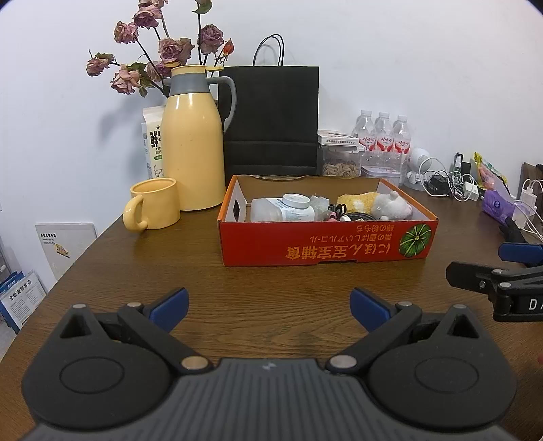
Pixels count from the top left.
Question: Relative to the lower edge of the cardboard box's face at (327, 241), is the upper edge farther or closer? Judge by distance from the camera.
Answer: closer

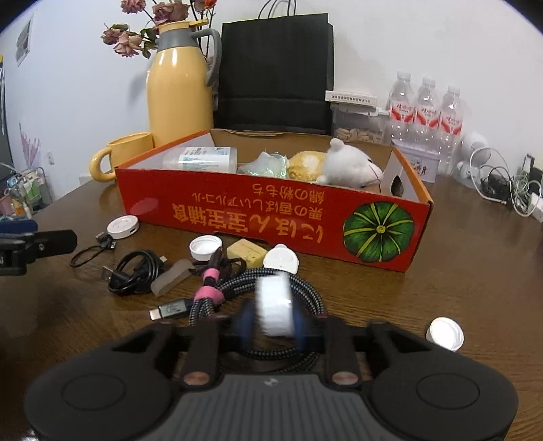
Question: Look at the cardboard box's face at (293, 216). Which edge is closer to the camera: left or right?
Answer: right

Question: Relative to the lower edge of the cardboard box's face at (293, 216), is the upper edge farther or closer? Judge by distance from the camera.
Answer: closer

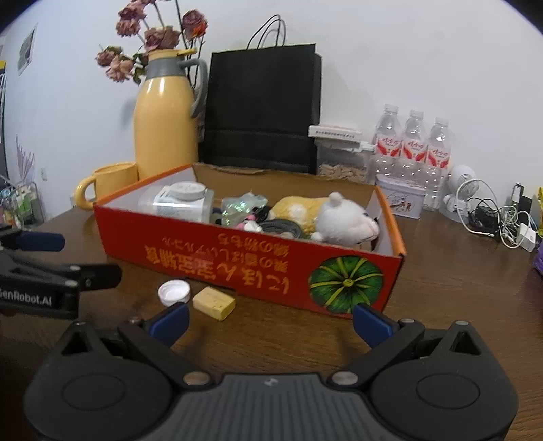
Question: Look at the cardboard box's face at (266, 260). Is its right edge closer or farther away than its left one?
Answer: closer

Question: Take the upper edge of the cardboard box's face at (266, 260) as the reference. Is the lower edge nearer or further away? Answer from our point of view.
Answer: further away

